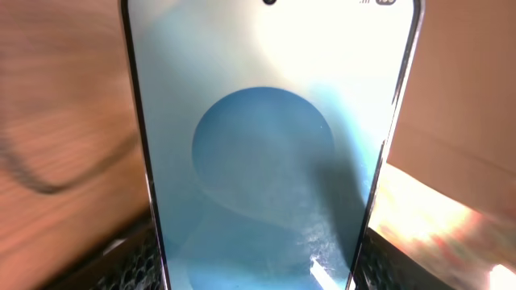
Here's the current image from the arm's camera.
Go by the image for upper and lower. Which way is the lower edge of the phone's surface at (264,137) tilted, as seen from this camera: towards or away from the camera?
Away.
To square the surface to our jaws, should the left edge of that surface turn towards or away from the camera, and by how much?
Turn it 1 degree towards the camera.
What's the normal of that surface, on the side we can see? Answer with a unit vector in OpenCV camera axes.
x=-0.02, y=0.36, z=-0.93
